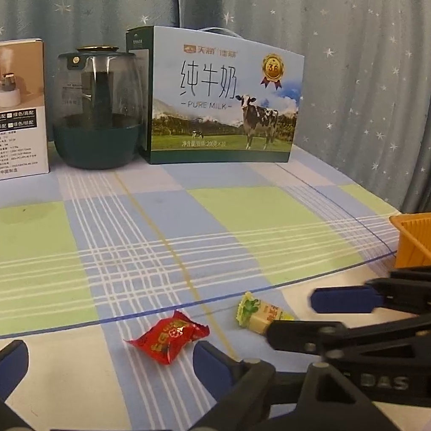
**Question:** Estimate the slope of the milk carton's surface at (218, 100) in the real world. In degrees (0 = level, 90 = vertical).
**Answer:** 87°.

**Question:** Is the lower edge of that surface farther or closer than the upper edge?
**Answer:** Farther.

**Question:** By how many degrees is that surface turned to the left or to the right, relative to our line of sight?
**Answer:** Right by 32°.

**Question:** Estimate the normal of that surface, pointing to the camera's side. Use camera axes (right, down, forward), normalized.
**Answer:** [0.49, 0.45, -0.75]

